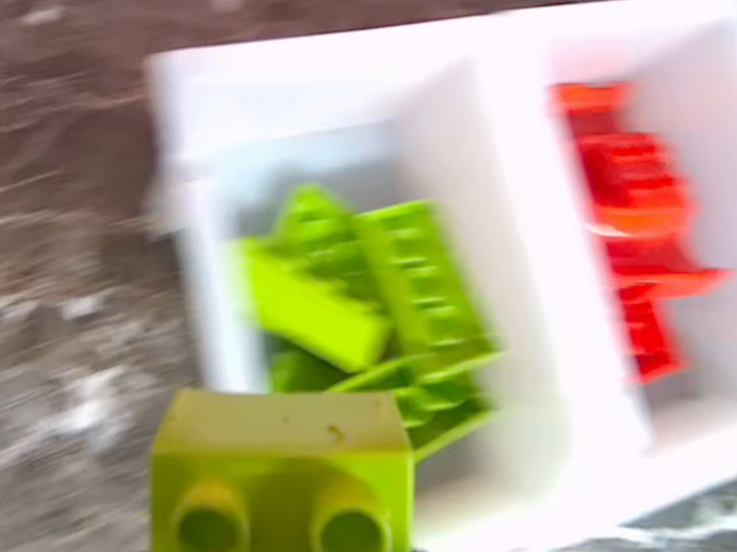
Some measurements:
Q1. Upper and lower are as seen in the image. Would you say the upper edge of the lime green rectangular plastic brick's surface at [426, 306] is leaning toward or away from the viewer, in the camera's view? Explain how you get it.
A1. Normal (right, down, forward): (0.13, -0.41, -0.90)
Result: Away.

